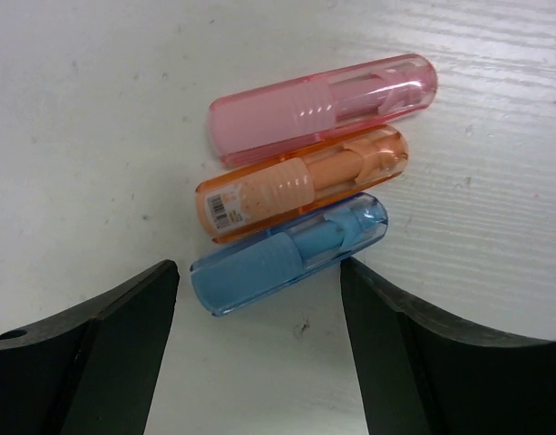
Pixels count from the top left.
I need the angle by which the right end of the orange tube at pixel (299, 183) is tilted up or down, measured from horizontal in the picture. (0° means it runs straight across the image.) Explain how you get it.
Ends: right (405, 142); left (200, 221)
Result: Up by 21°.
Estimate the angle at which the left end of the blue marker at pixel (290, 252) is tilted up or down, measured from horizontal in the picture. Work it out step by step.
Ends: left (196, 294); right (385, 210)
Result: Down by 24°.
